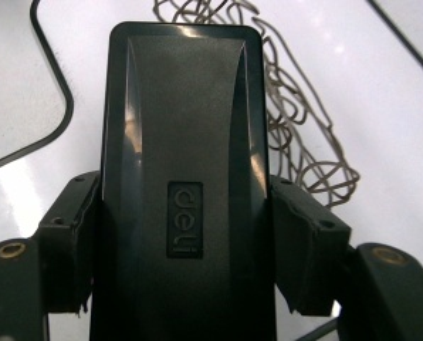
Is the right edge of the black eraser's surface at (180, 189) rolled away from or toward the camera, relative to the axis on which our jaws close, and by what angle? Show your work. Normal (right, down, forward): [0.20, -0.21, -0.96]
Line between the fingertips: [0.98, 0.01, 0.21]
Result: 0 deg
